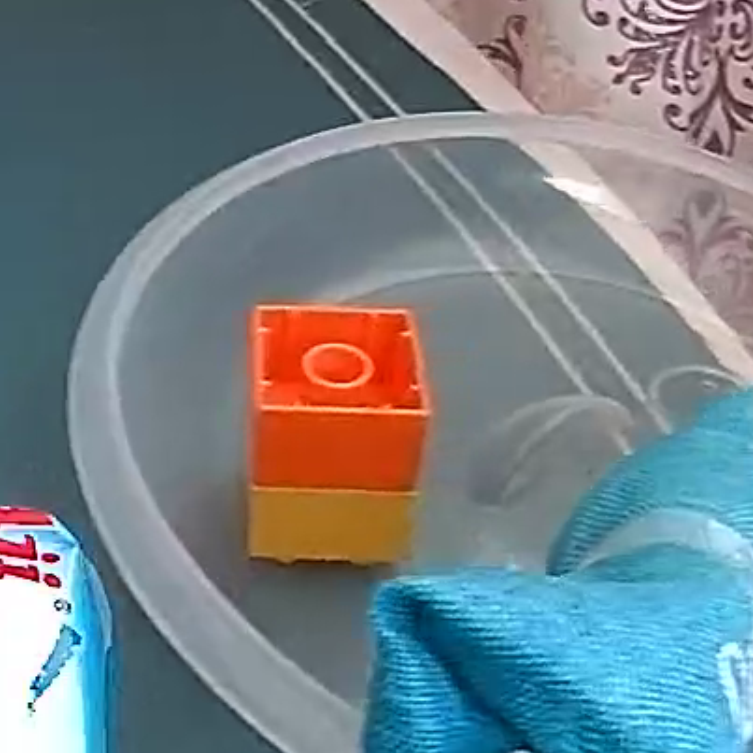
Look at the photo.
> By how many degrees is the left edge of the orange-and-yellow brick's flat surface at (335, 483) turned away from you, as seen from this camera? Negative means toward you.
-3
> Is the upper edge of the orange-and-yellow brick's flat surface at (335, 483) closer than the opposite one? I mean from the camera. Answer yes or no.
yes
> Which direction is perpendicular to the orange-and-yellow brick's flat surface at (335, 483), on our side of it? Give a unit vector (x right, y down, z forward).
[0.08, 0.62, -0.78]
